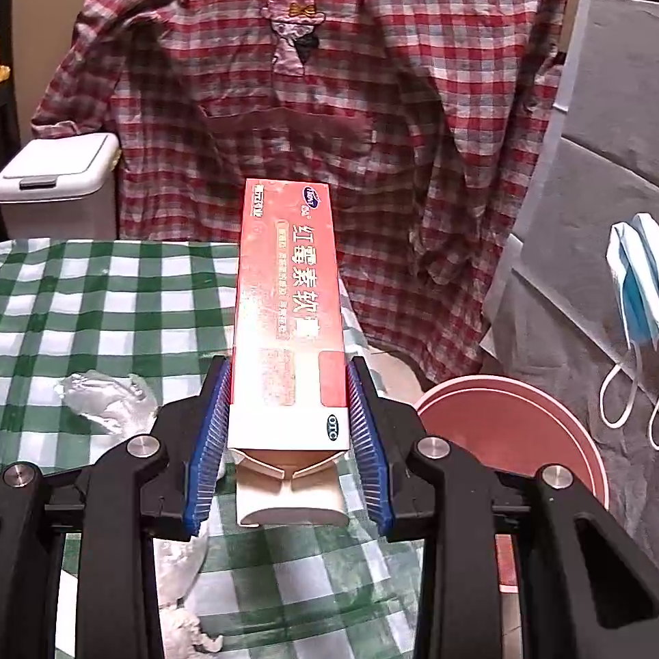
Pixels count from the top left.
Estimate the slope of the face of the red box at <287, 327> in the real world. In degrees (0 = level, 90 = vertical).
18 degrees
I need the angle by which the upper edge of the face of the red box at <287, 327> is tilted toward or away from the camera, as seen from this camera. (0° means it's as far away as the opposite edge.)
Away by 28 degrees
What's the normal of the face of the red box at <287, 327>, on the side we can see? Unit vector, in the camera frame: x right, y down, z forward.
[0.18, -0.46, -0.87]
